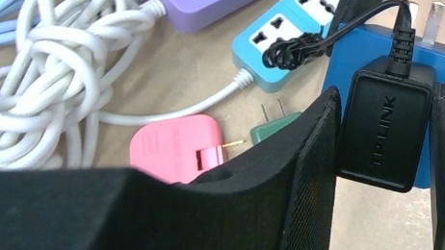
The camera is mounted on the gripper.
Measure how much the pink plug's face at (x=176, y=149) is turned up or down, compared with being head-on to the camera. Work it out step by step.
Normal (right, down, forward): (-0.06, -0.18, -0.98)
Result: Up by 8°.
